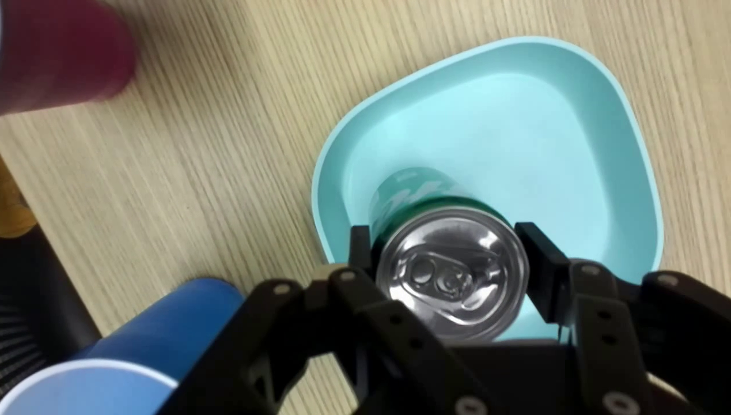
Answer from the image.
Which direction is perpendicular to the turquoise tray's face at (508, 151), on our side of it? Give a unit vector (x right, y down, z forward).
[0.03, 0.23, -0.97]
